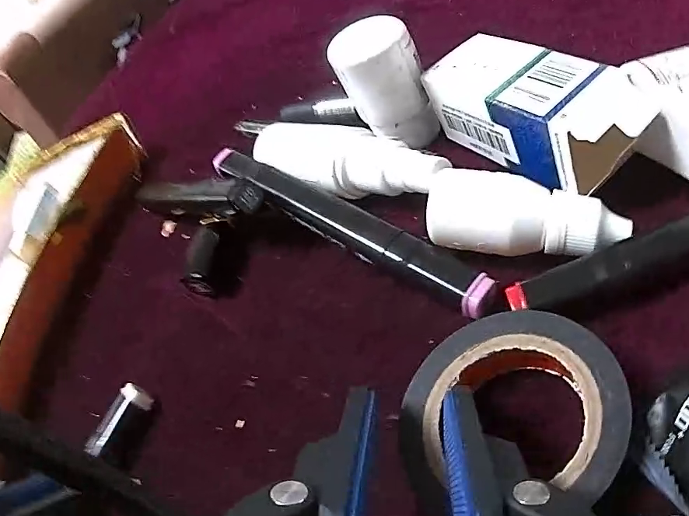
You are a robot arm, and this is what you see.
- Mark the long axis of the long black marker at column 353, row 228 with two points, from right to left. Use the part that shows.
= column 489, row 304 and column 216, row 155
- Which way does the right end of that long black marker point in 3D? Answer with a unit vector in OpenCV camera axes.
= (0.70, 0.42, -0.57)
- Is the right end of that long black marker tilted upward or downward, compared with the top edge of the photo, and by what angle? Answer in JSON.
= {"direction": "down", "degrees": 29}
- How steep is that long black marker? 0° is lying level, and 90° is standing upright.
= 8 deg.
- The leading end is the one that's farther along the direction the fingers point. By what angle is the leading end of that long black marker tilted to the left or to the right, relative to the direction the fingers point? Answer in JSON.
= {"direction": "left", "degrees": 54}
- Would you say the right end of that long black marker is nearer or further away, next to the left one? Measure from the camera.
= Nearer.
